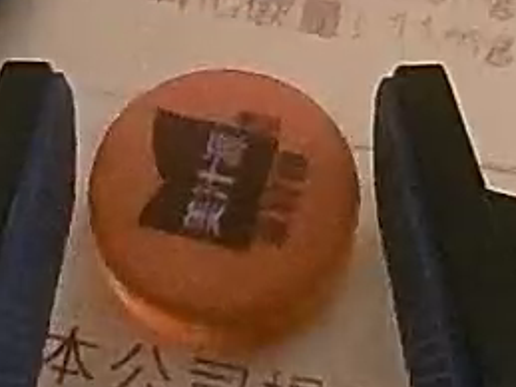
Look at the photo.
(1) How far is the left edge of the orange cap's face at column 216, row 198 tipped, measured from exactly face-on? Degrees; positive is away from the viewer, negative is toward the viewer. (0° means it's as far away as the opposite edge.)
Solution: 4
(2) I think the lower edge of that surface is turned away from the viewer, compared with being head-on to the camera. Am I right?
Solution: no
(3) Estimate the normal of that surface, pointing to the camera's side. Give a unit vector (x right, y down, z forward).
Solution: x=-0.03, y=-0.32, z=-0.95
